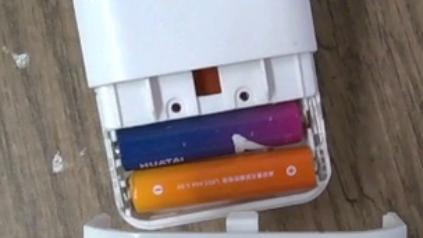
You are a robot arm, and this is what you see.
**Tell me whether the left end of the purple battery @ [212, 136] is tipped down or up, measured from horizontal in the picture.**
Down.

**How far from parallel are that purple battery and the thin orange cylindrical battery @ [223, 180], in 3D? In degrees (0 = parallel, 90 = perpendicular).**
3°.

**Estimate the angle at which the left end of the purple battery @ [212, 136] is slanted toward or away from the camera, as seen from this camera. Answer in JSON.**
{"direction": "toward", "degrees": 1}

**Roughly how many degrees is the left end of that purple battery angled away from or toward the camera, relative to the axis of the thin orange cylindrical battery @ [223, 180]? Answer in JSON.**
{"direction": "toward", "degrees": 3}

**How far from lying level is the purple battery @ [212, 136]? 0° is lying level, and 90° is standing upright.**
3°.

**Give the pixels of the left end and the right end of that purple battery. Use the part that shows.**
[119, 154] and [304, 119]

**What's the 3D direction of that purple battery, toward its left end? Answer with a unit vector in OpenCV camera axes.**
x=-0.98, y=0.19, z=-0.02

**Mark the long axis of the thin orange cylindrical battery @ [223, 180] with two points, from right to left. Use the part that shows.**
[315, 166] and [131, 194]

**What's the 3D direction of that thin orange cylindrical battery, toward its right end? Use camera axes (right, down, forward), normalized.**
x=0.99, y=-0.15, z=-0.03

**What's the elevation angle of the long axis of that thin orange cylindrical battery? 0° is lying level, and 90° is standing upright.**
1°.

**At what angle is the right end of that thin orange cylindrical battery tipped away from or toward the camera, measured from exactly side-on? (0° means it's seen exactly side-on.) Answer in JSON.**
{"direction": "toward", "degrees": 1}

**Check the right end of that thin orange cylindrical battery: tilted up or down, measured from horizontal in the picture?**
Up.

